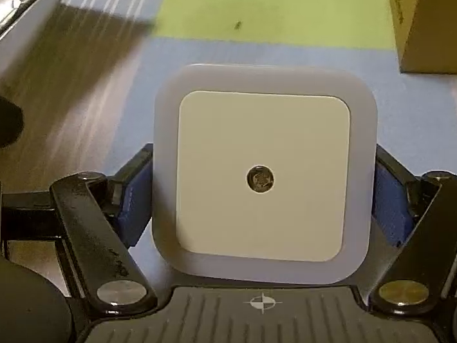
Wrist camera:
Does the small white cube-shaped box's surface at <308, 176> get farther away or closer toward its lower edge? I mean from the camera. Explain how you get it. Normal (right, down, forward): [-0.14, 0.13, -0.98]
Result: farther away
